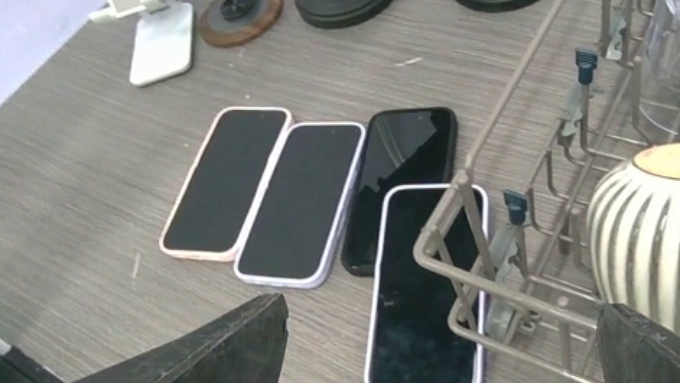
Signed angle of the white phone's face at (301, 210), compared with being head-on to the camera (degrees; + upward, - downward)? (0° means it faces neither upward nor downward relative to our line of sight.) 35
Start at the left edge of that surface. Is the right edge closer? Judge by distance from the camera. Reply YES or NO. YES
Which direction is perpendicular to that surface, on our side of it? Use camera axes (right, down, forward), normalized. x=-0.34, y=-0.56, z=-0.76
